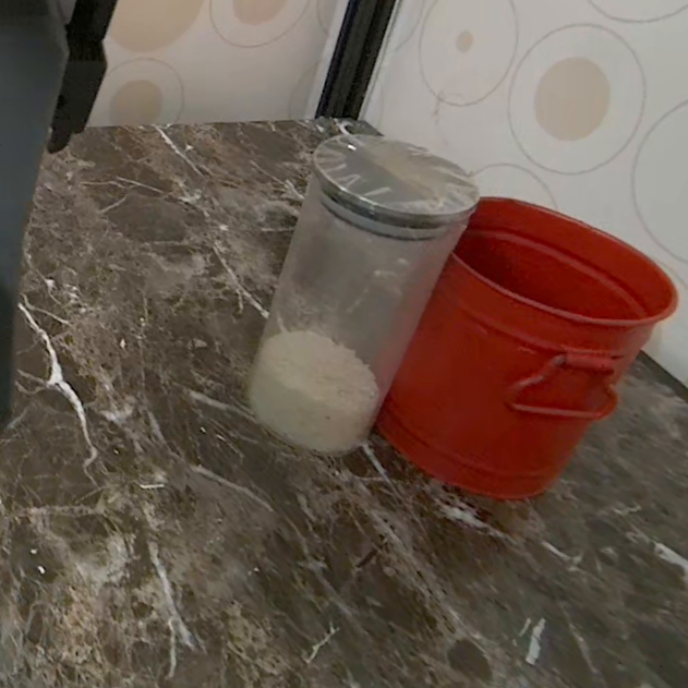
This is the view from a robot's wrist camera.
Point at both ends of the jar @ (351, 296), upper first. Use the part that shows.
(403, 142) and (300, 446)
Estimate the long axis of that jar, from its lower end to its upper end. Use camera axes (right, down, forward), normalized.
[0.28, -0.77, -0.57]
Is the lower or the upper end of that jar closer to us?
the upper end
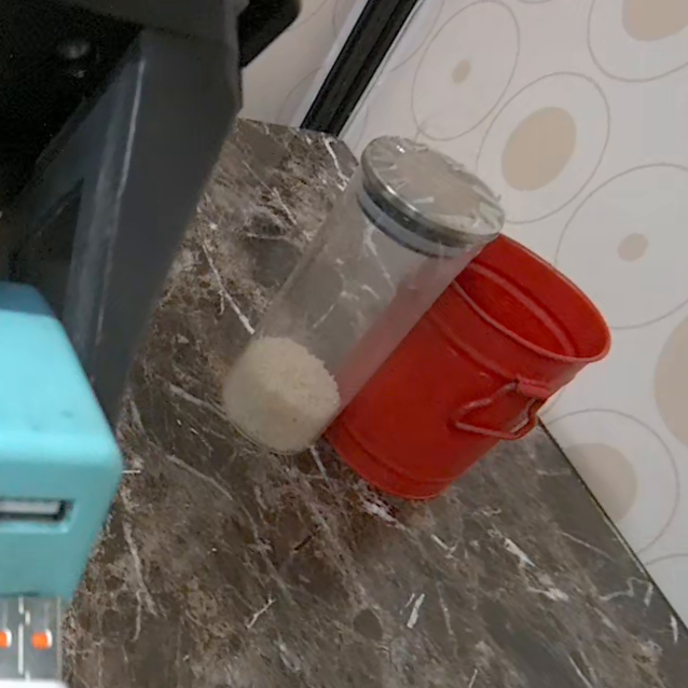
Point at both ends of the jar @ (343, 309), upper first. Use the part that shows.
(449, 157) and (252, 440)
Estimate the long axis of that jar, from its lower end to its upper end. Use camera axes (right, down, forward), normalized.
[0.49, -0.70, -0.52]
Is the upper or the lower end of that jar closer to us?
the upper end
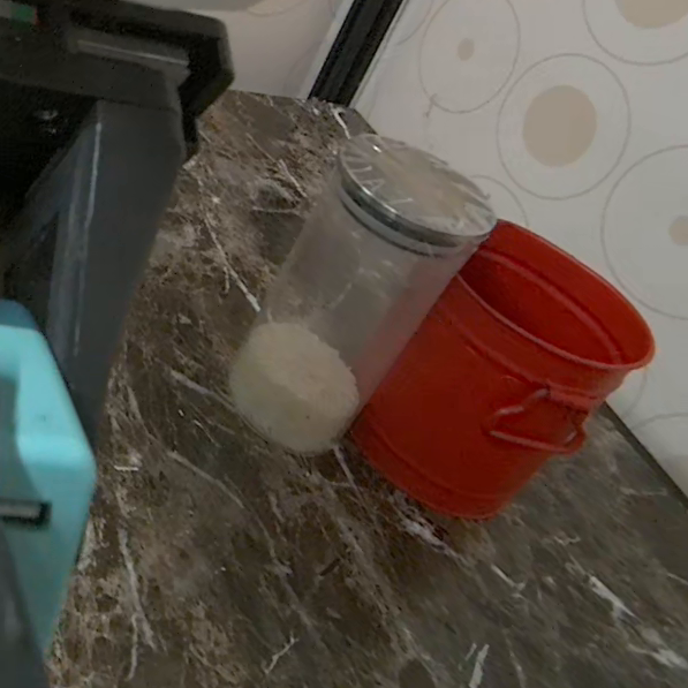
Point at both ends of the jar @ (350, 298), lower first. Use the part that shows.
(263, 434) and (439, 158)
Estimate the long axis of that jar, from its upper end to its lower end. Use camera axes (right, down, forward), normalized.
[-0.46, 0.68, 0.58]
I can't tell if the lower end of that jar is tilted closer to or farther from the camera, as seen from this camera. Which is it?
farther from the camera
